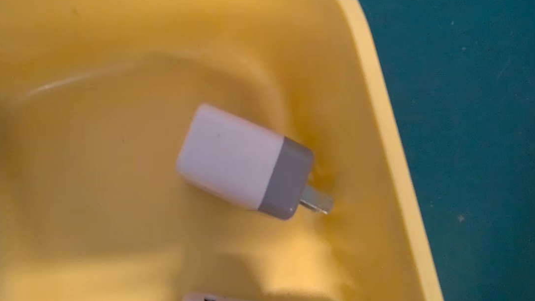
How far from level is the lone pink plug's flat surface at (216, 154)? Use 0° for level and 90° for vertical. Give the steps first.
Normal (right, down, forward): x=0.09, y=-0.04, z=-1.00
Up: x=0.18, y=-0.08, z=-0.98
Result: 6 degrees
